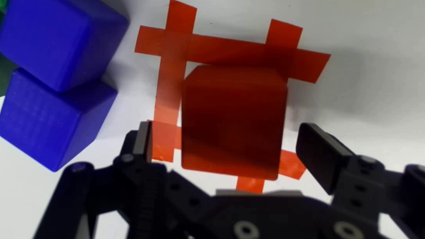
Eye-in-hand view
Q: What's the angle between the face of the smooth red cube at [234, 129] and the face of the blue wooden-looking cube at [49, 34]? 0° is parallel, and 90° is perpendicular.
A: 2°
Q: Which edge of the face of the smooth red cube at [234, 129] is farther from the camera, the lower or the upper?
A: lower
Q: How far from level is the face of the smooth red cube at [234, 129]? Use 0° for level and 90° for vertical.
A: 3°
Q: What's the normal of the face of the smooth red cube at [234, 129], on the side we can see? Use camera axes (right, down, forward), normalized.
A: x=-0.07, y=0.38, z=-0.92
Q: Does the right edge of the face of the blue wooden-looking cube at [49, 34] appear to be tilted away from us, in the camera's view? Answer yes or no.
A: no
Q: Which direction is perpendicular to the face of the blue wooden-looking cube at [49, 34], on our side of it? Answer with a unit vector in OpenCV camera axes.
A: x=-0.10, y=0.36, z=-0.93
